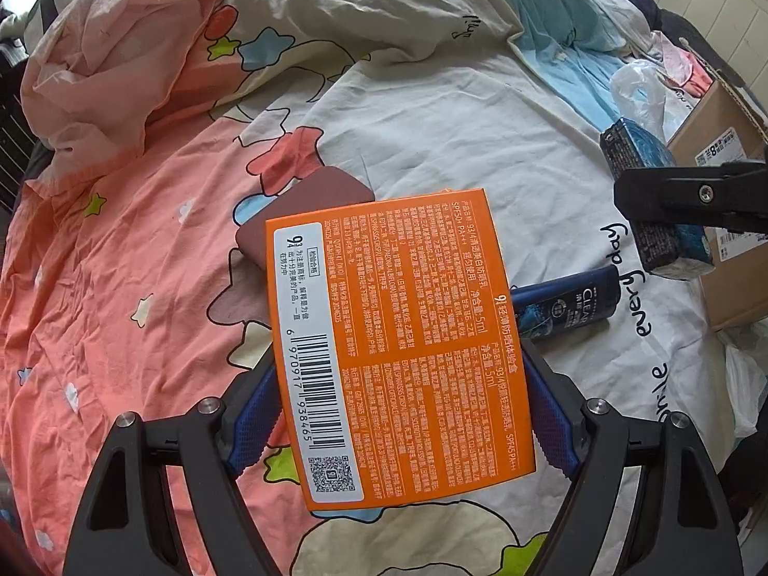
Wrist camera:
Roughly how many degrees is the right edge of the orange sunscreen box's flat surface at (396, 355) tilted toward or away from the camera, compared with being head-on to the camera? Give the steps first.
Normal (right, down, forward): [-0.04, -0.17, -0.98]
Result: 0°.
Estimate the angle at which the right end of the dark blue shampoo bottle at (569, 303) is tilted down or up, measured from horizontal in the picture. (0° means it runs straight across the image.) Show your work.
Ends: right (621, 284); left (515, 320)
Result: Up by 19°.
